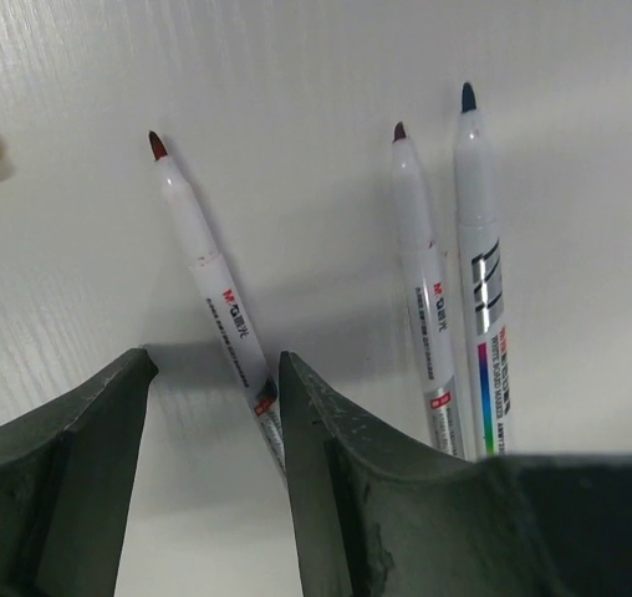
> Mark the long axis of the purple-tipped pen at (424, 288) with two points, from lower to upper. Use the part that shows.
(447, 457) and (401, 121)
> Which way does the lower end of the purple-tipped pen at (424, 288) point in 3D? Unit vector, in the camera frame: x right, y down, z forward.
[0.20, 0.92, 0.34]
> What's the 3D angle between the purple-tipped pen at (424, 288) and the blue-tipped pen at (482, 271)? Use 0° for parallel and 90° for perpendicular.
1°
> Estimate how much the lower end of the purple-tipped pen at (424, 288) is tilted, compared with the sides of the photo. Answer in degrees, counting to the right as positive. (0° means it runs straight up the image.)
8
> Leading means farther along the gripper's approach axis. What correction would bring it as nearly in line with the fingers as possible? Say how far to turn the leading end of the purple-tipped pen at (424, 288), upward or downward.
turn it down by 59°
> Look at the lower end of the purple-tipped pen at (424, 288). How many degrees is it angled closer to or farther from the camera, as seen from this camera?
farther by 23°
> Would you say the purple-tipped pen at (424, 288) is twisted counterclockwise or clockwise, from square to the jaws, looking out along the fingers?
CCW
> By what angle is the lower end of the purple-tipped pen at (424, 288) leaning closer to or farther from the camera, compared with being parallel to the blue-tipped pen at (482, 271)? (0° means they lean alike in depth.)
farther by 1°
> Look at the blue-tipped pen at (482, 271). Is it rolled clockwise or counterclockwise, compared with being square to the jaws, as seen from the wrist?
CCW
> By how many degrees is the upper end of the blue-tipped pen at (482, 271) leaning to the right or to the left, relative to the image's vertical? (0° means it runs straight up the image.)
left by 5°
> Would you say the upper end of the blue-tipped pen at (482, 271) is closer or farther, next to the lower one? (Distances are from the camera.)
closer
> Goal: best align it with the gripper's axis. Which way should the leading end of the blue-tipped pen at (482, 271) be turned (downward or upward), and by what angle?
turn it down by 59°
